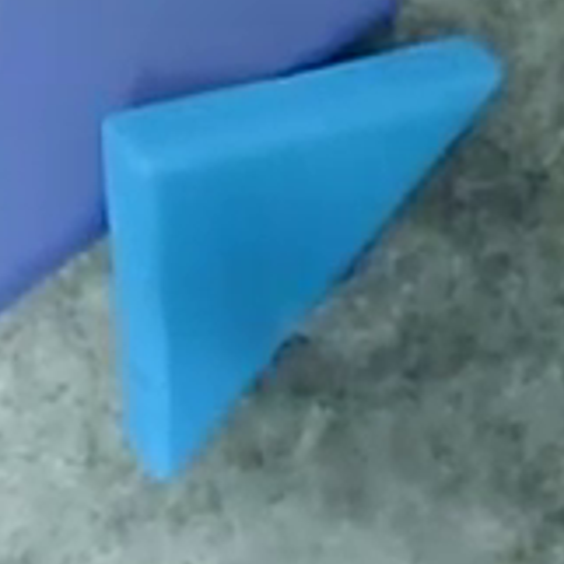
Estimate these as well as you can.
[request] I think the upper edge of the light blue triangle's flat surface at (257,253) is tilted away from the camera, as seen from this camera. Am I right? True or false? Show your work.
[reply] Normal (right, down, forward): [0.43, 0.48, -0.76]
Result: False.
